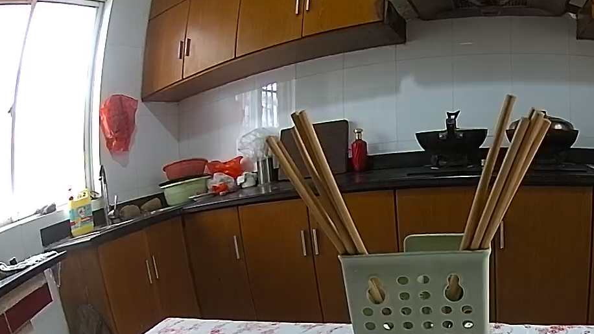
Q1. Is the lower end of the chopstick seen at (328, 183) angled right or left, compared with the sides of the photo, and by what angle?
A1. 24° right

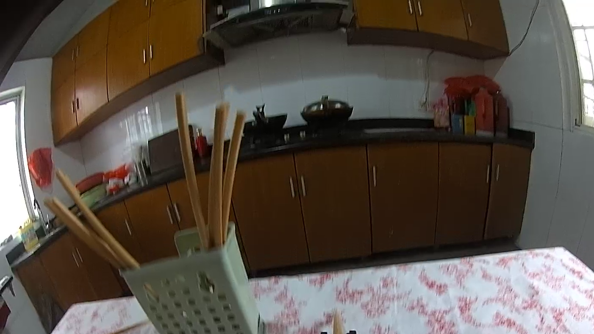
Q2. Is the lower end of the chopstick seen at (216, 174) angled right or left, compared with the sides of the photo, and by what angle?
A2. 4° left

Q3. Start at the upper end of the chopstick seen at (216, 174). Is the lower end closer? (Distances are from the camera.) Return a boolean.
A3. false

